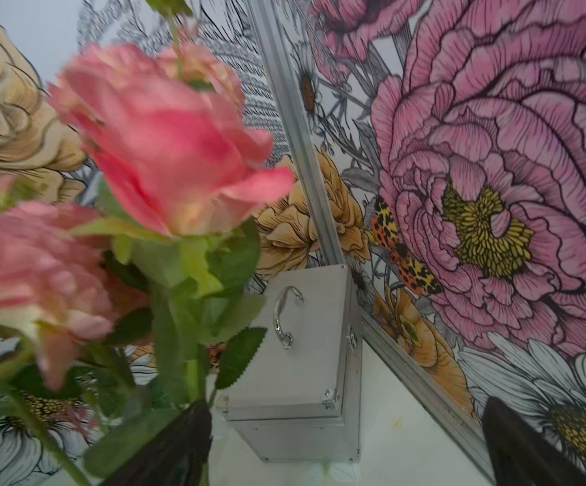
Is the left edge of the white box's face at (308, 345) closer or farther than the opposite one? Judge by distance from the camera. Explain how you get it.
Normal (right, down, forward): x=-0.32, y=-0.82, z=-0.47
Result: farther

